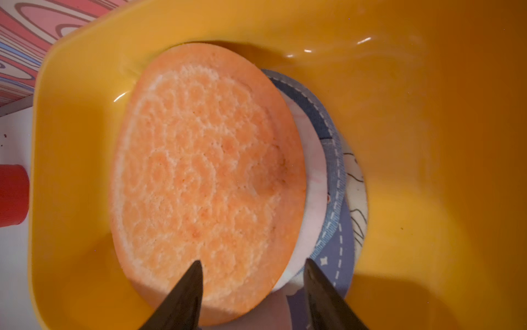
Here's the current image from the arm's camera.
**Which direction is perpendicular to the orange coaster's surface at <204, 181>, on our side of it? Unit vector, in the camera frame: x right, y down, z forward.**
(-0.34, -0.02, -0.94)

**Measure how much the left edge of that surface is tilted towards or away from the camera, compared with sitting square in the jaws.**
Away by 22°

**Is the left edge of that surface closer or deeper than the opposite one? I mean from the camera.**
Deeper

